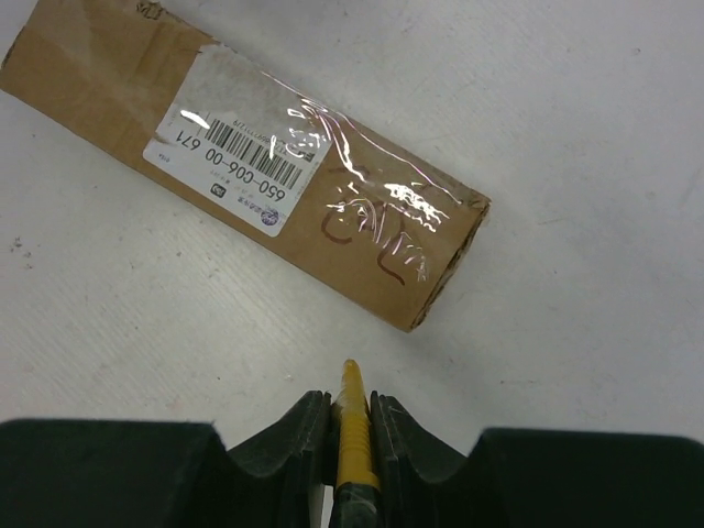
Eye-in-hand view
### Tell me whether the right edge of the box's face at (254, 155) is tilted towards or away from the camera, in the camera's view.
towards

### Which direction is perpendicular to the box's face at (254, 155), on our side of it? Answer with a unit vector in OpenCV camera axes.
[-0.09, 0.08, -0.99]

